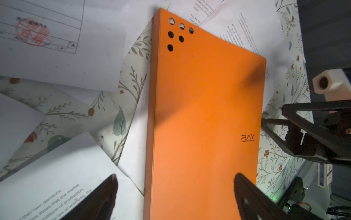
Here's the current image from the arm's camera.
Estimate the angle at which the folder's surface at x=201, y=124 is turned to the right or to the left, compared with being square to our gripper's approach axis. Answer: Right by 30°.
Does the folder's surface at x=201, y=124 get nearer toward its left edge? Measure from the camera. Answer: Yes.
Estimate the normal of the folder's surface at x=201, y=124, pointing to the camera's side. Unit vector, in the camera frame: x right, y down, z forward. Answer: x=0.47, y=0.05, z=-0.88
